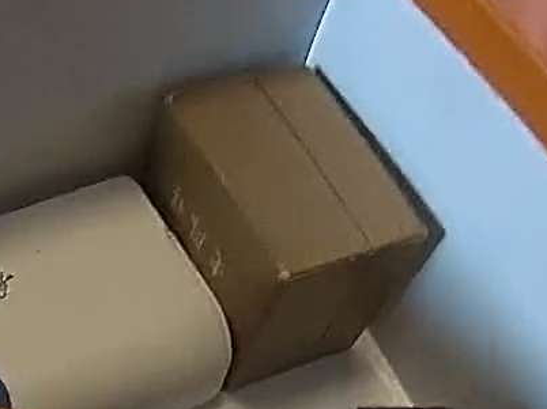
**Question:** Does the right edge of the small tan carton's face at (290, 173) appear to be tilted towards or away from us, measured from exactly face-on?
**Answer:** Away from us

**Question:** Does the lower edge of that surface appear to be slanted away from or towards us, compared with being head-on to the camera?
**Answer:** Towards us

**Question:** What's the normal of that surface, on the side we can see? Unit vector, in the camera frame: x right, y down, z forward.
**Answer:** (0.23, -0.58, -0.78)

